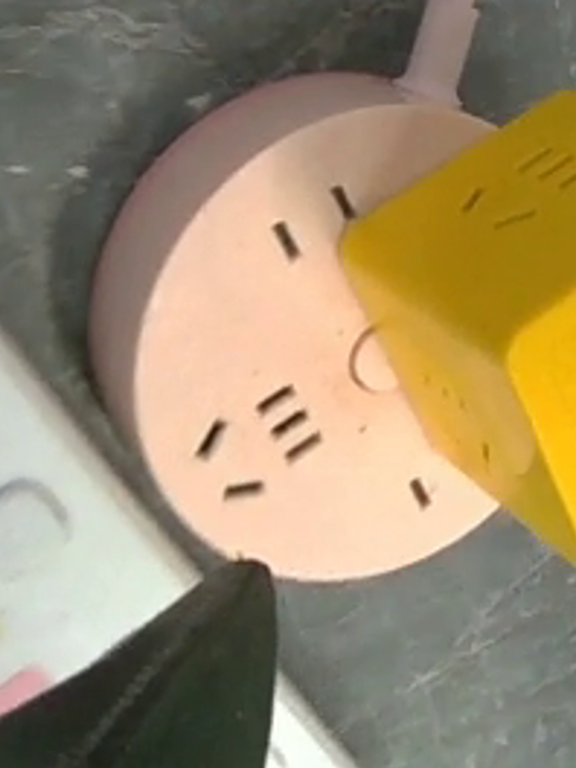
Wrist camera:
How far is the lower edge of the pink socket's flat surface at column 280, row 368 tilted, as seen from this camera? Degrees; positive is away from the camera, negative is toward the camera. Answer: 23
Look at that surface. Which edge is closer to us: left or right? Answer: the left edge
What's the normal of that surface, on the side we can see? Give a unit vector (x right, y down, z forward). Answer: (0.38, 0.37, -0.85)
